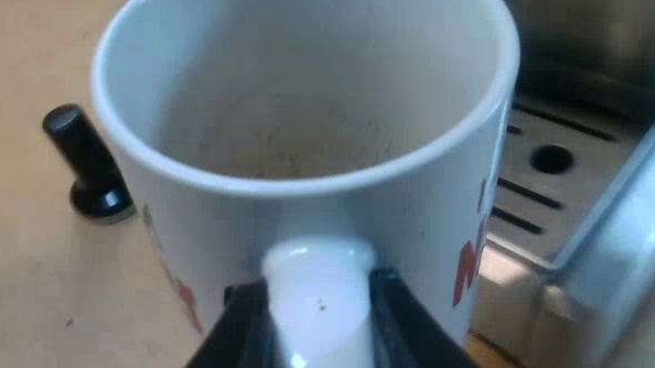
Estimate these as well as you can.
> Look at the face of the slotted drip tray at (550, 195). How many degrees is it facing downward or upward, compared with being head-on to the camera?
Upward by 42°
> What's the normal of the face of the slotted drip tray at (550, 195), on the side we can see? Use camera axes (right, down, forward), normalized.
[-0.18, -0.68, -0.71]
